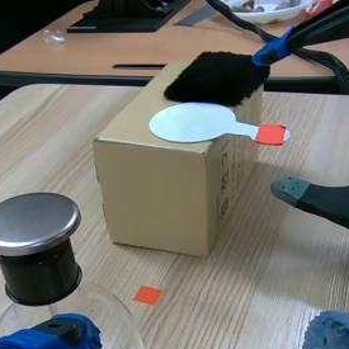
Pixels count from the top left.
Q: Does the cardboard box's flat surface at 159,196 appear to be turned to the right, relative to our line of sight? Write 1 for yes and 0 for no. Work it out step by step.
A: Normal (right, down, forward): (-0.34, 0.50, -0.80)
Result: 0
